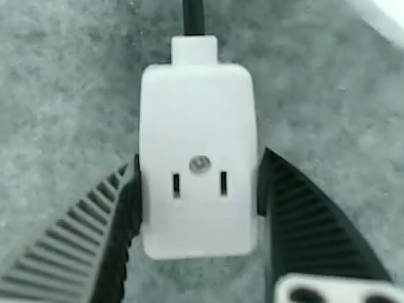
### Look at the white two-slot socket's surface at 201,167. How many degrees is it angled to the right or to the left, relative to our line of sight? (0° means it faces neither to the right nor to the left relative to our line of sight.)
To the right by 1°.

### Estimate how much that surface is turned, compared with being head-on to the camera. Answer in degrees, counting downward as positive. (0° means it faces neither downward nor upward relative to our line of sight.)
11

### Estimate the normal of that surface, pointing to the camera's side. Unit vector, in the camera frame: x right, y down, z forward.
(0.03, 0.15, -0.99)

